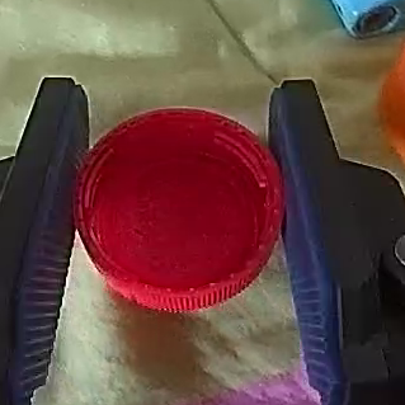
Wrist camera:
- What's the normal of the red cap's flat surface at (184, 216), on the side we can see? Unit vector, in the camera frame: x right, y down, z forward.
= (0.01, 0.00, -1.00)
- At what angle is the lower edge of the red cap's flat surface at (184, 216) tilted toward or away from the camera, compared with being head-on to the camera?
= Away by 1 deg
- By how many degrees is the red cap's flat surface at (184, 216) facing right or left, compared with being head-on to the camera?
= 0 deg
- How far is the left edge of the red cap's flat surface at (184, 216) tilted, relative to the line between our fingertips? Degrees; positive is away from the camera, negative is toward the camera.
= 1
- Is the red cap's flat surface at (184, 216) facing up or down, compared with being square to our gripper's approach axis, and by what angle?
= Up by 37 deg
